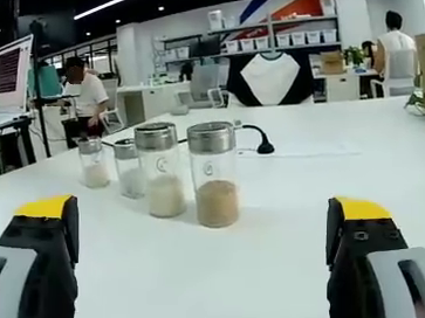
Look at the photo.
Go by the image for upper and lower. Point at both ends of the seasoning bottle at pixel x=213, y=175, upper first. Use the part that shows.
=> x=208, y=122 and x=218, y=227
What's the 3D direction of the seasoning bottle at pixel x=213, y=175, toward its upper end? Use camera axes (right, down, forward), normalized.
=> x=-0.09, y=-0.94, z=-0.33
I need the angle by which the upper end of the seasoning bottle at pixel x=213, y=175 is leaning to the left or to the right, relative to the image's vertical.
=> 5° left
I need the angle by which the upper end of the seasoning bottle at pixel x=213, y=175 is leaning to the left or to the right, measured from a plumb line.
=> 1° right
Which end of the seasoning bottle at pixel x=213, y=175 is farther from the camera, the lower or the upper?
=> lower
